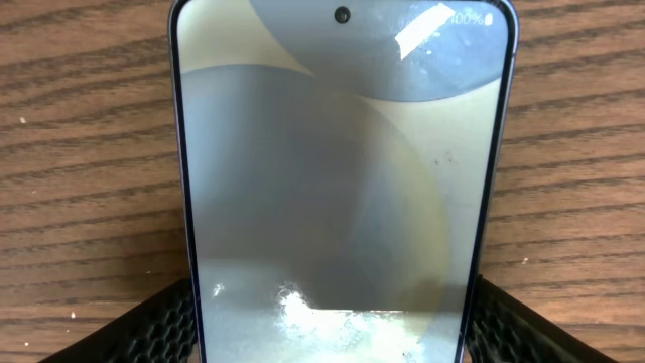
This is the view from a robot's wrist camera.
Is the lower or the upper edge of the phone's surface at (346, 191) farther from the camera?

The lower edge

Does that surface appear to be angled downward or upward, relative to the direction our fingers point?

Upward

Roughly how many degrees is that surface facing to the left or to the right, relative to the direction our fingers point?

To the left by 2 degrees

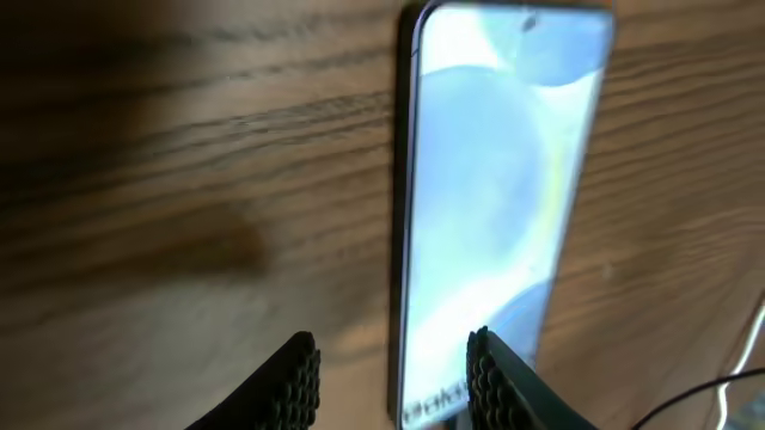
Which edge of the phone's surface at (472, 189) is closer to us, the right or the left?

The left edge

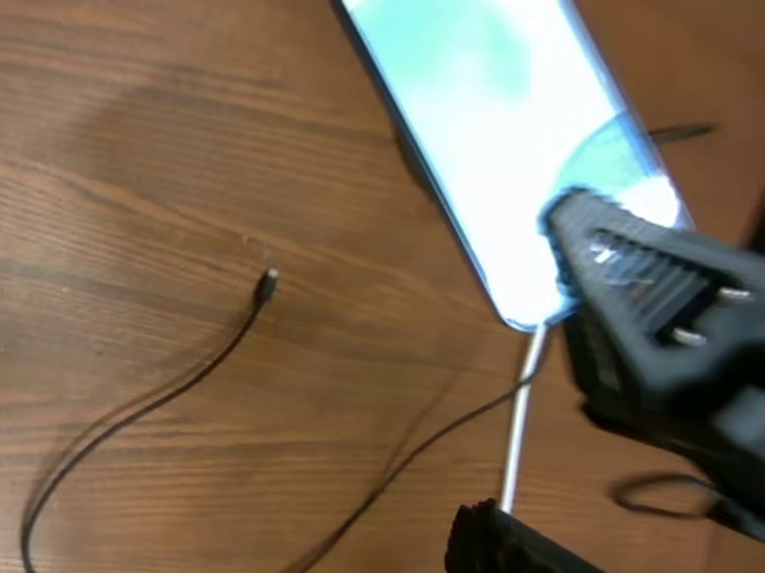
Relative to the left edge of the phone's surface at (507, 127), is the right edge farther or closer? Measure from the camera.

Farther

